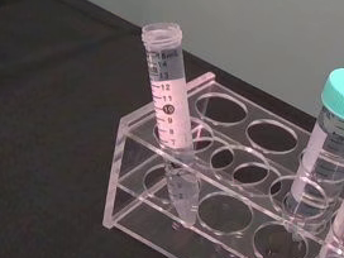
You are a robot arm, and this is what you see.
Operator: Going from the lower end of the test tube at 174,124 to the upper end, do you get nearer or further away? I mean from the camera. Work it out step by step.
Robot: Ends: upper 160,23; lower 188,226
Axis, lower to upper (right, down, forward): [-0.13, -0.87, -0.49]
Result: nearer
